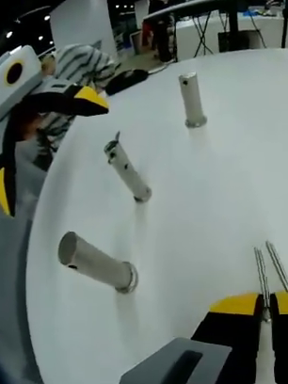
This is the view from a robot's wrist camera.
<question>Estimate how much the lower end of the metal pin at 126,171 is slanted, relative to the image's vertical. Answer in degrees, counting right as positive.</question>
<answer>34</answer>
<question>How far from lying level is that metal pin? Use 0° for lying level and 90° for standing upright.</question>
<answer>89°</answer>
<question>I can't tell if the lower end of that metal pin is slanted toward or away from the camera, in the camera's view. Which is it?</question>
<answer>away</answer>
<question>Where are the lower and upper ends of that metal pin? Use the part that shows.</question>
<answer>147,200 and 107,141</answer>
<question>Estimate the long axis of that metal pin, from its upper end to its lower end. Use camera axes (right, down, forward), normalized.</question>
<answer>[0.44, 0.56, 0.70]</answer>
